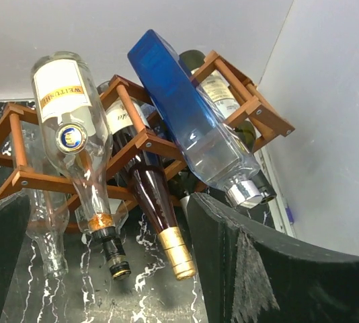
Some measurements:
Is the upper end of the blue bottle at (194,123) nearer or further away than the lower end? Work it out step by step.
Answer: Ends: upper (137,38); lower (251,208)
Axis, lower to upper (right, down, forward): [-0.44, -0.78, 0.45]
Result: further away
